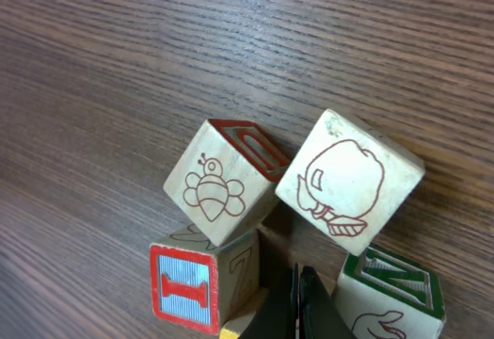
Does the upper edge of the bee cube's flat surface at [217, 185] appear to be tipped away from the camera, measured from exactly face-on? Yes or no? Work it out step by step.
Normal (right, down, forward): [-0.49, 0.13, -0.86]
Result: No.
